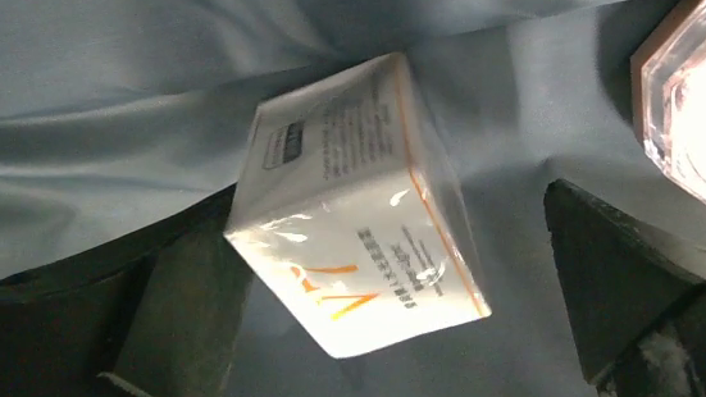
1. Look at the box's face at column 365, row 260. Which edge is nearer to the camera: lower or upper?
Upper
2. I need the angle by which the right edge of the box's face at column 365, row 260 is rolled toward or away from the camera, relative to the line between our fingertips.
3 degrees away
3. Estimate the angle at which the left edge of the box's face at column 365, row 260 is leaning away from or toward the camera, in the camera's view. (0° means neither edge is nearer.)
2 degrees away
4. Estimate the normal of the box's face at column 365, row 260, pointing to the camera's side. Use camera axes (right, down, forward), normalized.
[-0.05, 0.64, -0.77]
